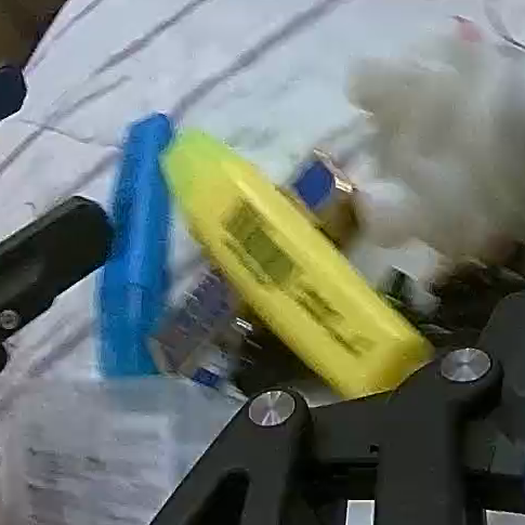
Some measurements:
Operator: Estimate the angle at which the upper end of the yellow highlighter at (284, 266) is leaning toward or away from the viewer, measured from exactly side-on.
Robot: Away by 43 degrees.
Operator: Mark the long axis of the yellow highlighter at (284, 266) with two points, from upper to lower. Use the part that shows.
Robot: (179, 133) and (404, 387)
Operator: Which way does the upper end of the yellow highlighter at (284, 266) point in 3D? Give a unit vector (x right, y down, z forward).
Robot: (-0.50, -0.56, 0.66)
